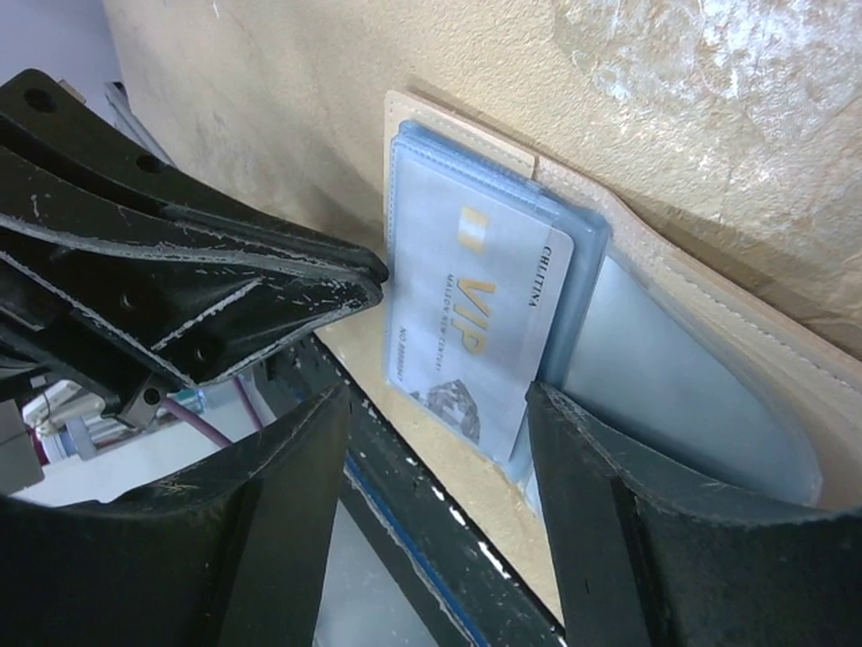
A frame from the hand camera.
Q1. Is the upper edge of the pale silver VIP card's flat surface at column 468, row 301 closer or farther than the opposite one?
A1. Closer

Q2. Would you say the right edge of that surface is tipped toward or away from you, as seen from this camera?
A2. Toward

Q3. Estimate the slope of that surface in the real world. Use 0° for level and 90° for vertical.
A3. 8°

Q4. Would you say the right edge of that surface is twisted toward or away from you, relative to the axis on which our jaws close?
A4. Toward

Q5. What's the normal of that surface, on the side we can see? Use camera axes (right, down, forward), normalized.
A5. x=-0.72, y=0.39, z=-0.58

